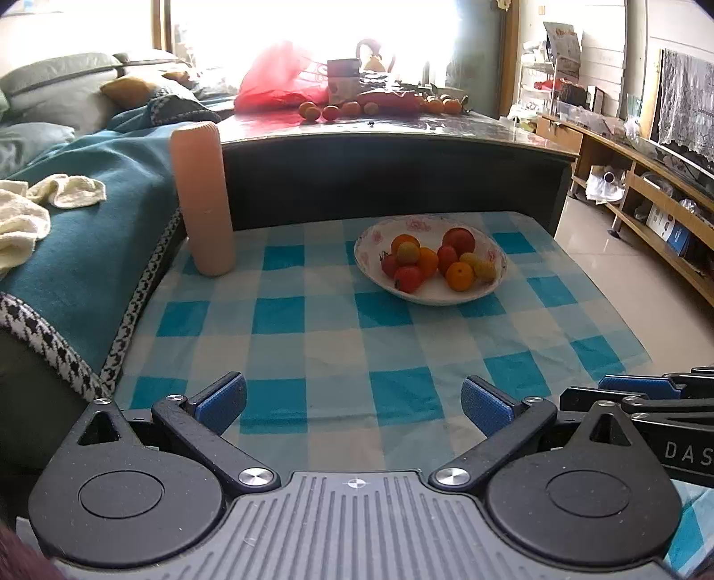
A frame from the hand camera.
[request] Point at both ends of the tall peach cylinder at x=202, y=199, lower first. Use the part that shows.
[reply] x=220, y=274 and x=189, y=124
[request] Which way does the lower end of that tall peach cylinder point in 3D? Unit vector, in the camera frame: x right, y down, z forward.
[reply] [-0.02, 0.78, 0.62]
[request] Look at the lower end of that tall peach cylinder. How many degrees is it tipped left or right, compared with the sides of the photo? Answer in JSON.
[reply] {"direction": "right", "degrees": 12}
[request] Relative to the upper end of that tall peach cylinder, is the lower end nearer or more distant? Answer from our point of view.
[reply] More distant
